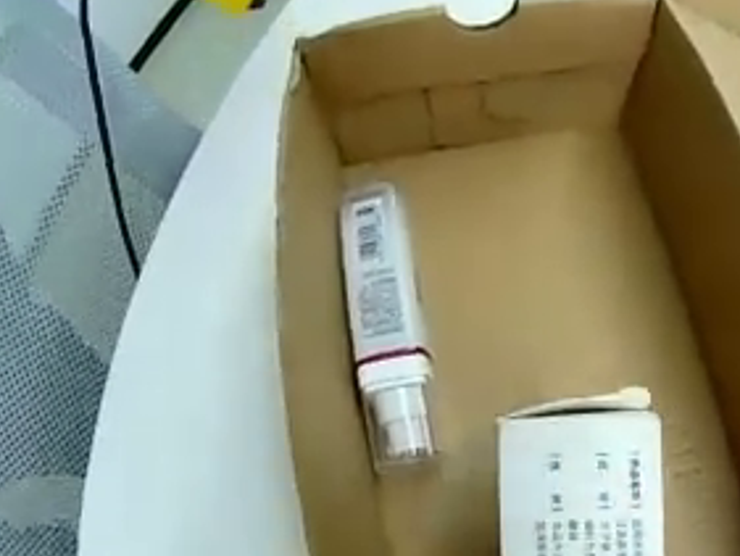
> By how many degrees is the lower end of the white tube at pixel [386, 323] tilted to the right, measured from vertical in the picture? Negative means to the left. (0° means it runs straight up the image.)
8
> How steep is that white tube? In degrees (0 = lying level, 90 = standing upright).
3 degrees.
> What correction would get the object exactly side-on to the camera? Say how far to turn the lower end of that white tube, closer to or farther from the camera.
Turn it 21 degrees farther from the camera.
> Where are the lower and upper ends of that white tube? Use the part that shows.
[408, 462] and [371, 184]
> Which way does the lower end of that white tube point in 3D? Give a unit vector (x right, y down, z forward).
[0.11, 0.90, -0.41]
